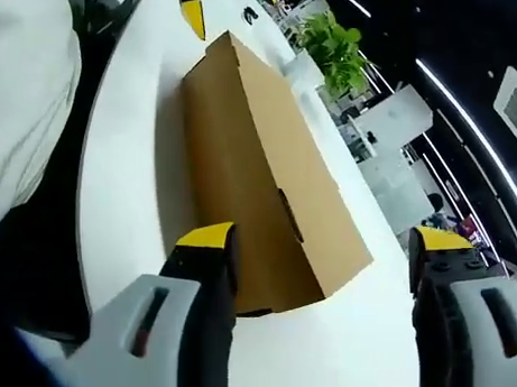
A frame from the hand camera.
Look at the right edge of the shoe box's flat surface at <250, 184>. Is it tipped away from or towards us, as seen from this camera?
Towards us.
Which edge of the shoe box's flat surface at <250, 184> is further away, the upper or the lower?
The upper edge.
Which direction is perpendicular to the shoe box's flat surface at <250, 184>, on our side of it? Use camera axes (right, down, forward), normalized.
[-0.65, -0.10, -0.76]
